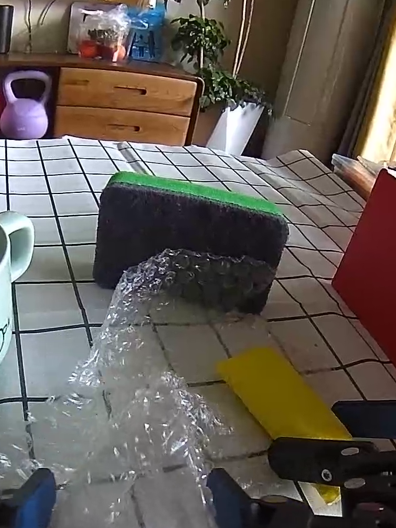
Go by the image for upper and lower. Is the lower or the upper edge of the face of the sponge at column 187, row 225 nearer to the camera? The upper edge
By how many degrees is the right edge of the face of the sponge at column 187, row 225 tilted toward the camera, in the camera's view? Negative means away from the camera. 1
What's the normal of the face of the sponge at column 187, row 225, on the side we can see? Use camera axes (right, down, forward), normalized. x=0.01, y=0.40, z=-0.92
